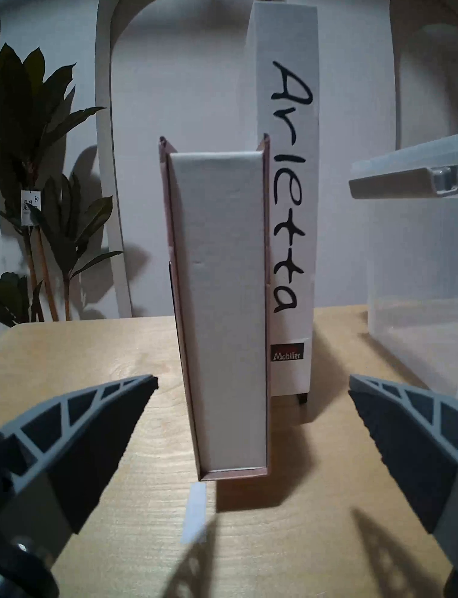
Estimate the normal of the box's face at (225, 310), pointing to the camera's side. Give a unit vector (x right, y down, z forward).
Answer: (0.00, 0.30, -0.95)
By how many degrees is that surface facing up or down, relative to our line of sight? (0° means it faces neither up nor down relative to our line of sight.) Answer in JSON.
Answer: {"direction": "down", "degrees": 20}
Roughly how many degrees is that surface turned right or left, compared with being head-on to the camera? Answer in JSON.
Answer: {"direction": "left", "degrees": 1}
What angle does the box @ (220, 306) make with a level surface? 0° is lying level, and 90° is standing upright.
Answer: 89 degrees
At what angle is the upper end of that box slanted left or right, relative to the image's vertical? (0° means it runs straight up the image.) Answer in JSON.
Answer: {"direction": "left", "degrees": 3}
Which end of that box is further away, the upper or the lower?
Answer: The lower end
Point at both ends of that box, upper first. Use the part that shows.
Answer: (212, 136) and (232, 479)
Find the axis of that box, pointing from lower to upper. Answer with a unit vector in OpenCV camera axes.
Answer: (-0.04, -0.95, -0.30)
